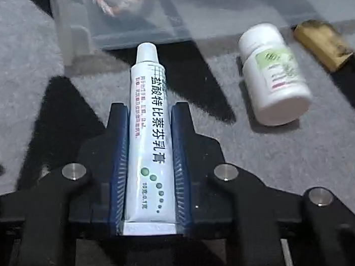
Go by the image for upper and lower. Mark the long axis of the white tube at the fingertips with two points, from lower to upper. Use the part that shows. column 151, row 234 and column 148, row 42
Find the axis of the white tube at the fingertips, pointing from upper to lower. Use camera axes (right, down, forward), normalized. [0.08, 0.74, -0.67]
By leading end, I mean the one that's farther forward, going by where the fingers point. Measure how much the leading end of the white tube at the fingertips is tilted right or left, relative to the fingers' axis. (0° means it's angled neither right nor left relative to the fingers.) 1° left
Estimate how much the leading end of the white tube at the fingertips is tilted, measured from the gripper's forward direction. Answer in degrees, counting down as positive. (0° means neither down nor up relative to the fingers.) -14
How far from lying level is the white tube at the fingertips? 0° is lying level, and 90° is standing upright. 16°
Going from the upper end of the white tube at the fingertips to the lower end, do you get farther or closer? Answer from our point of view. closer
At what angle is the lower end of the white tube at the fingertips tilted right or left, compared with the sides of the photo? 1° right
